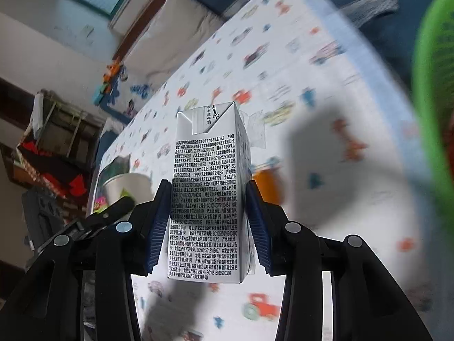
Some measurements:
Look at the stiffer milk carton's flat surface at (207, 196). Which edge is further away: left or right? left
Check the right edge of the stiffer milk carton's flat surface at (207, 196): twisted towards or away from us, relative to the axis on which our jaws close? towards
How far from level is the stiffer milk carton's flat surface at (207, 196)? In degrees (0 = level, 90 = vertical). 31 deg
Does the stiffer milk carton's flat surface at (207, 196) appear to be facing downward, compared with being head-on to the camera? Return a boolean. false
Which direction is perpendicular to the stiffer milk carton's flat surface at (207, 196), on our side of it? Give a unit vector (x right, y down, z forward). x=-0.22, y=-0.30, z=-0.93
